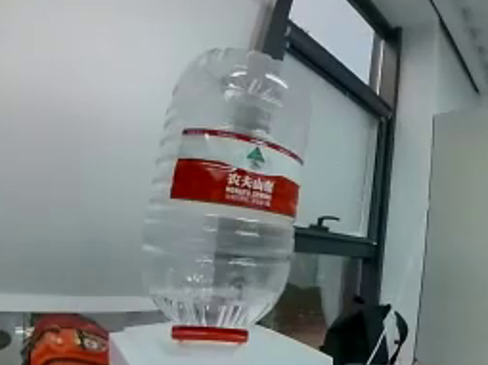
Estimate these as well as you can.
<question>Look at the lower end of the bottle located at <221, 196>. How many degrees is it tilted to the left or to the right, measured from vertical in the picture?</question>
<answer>5° left</answer>
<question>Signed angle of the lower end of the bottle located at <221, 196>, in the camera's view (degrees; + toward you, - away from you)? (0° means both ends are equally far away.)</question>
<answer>7</answer>
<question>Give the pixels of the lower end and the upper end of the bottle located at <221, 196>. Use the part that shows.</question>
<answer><217, 341> and <241, 49></answer>
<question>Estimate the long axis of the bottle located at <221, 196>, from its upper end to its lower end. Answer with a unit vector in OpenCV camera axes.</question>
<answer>(-0.09, 0.98, -0.15)</answer>
